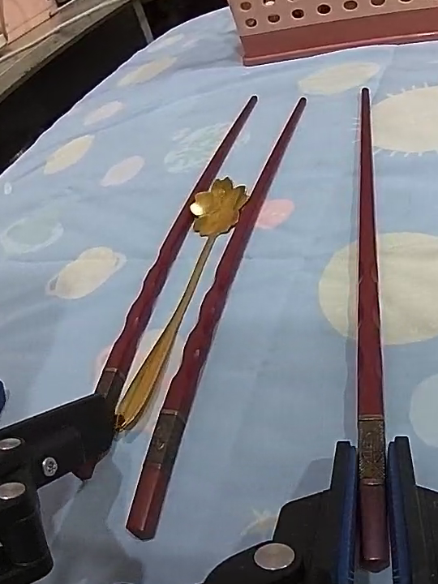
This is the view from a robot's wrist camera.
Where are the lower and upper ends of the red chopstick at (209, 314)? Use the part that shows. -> (138, 537) and (304, 98)
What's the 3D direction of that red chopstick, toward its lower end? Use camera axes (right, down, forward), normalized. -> (-0.29, 0.74, -0.60)
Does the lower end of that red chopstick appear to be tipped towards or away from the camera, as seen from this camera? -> towards
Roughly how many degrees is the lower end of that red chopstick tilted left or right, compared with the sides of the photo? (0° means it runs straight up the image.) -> 21 degrees left
